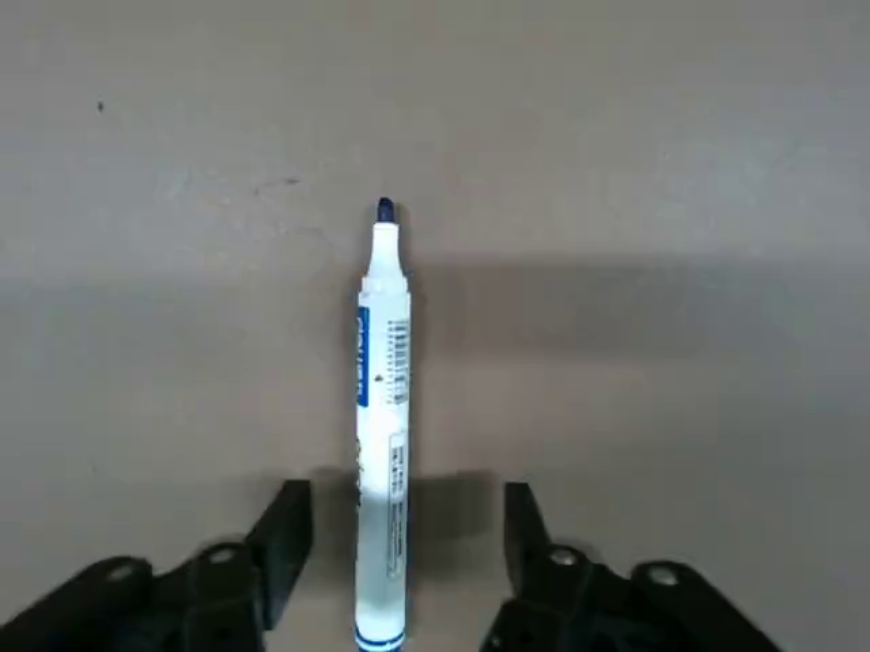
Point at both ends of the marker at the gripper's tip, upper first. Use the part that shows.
(384, 198) and (381, 651)
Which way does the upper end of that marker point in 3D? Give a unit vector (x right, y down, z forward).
[0.02, -0.99, -0.10]
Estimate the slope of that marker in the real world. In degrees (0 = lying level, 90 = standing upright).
0°.
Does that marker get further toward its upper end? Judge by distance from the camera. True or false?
False.
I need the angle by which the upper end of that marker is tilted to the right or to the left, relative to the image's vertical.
0°.
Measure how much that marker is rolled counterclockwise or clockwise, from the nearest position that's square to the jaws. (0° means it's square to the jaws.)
1° CW.
